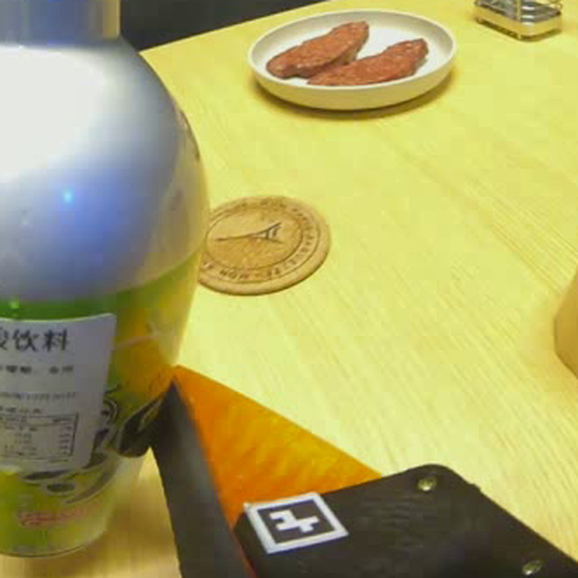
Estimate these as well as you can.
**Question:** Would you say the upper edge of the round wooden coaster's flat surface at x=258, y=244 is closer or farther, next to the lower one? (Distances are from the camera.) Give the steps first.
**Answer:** Normal (right, down, forward): x=-0.05, y=-0.66, z=-0.75
Result: Farther

